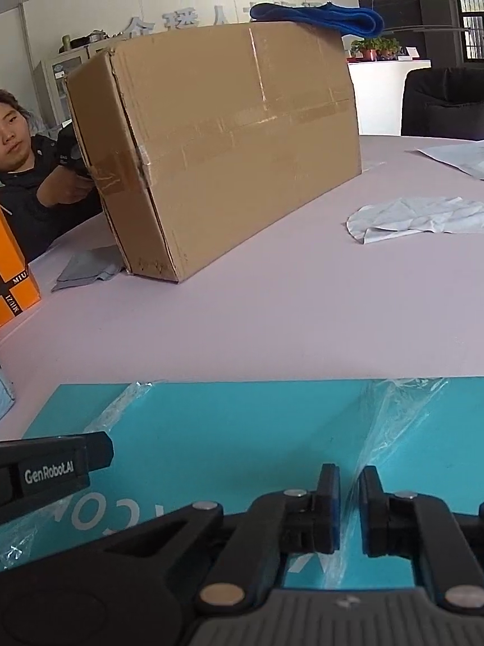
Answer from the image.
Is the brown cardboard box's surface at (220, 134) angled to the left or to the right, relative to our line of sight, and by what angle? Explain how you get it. Normal (right, down, forward): [0.69, 0.18, -0.70]
Result: 41° right
